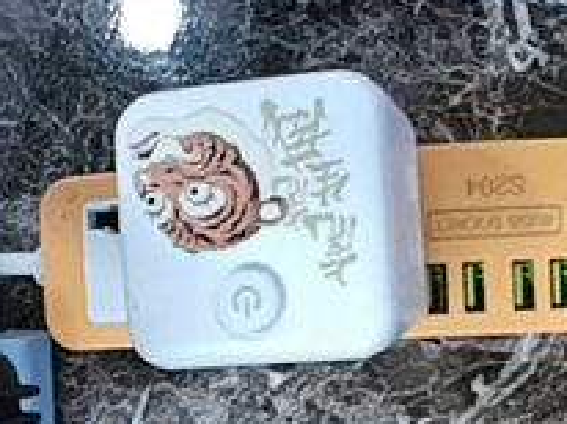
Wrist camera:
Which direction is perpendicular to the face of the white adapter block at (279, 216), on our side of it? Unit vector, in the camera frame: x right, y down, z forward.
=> [-0.25, -0.03, -0.97]
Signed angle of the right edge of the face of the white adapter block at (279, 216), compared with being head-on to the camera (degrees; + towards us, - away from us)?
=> 15
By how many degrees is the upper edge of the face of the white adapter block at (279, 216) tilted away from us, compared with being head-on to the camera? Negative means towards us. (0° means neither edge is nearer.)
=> 1
